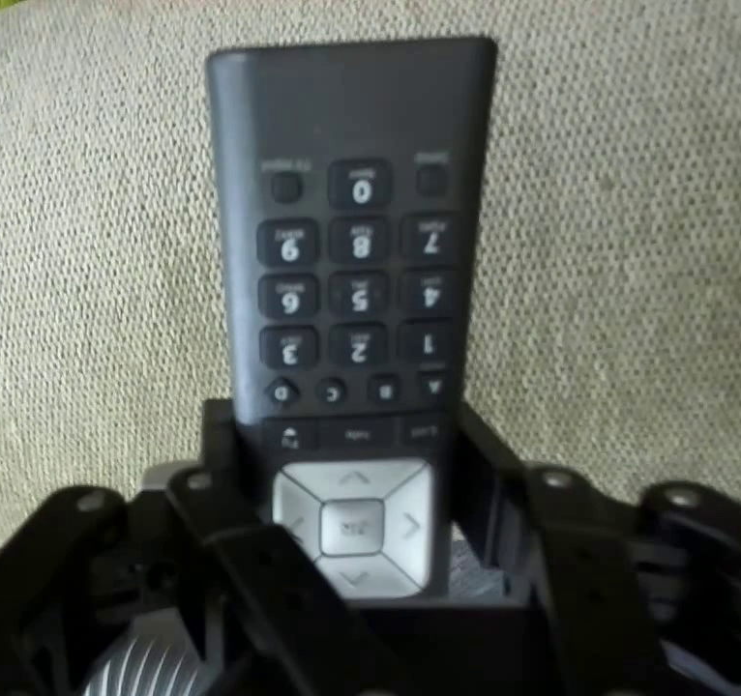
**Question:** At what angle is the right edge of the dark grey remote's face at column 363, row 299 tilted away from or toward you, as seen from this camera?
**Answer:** 9 deg away

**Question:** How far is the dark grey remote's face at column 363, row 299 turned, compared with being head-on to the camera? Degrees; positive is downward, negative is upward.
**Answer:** 16

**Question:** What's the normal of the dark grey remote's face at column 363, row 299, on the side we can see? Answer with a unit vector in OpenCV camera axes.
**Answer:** x=0.16, y=0.34, z=-0.93

